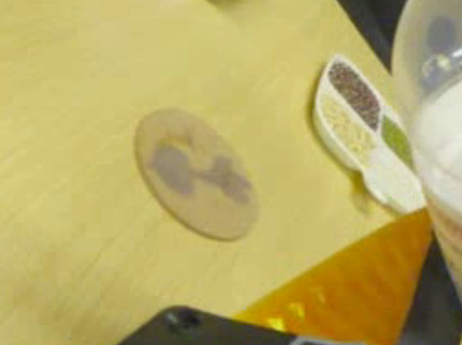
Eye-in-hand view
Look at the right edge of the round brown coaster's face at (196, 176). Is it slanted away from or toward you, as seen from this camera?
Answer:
Away
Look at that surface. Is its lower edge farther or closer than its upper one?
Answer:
Closer
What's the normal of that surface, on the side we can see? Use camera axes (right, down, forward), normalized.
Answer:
(0.67, -0.46, -0.58)
